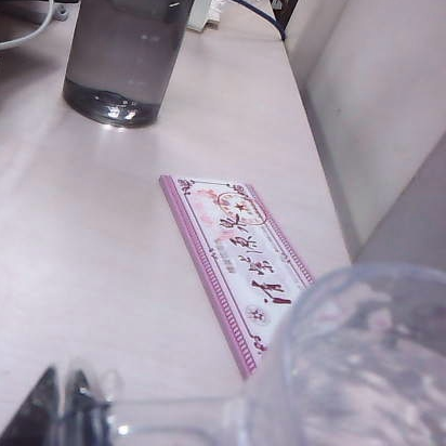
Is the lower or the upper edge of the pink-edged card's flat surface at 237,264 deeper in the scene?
The upper edge.
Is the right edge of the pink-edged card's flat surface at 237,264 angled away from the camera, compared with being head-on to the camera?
Yes.
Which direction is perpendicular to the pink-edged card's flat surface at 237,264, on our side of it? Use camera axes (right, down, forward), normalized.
[0.36, -0.76, -0.55]
